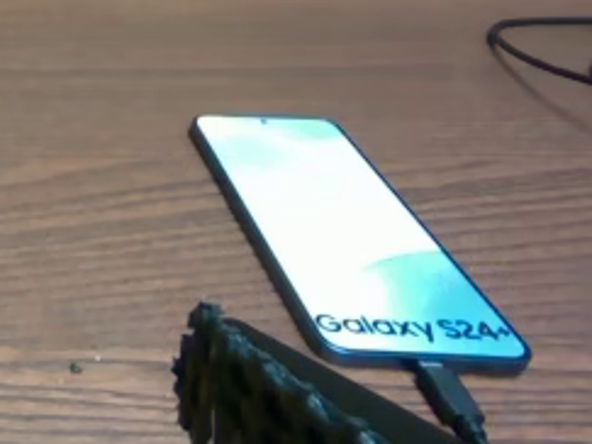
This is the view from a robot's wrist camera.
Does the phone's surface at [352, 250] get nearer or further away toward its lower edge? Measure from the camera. Nearer
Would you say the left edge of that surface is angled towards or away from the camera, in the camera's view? Towards
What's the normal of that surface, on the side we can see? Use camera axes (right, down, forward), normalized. x=0.29, y=-0.76, z=-0.58
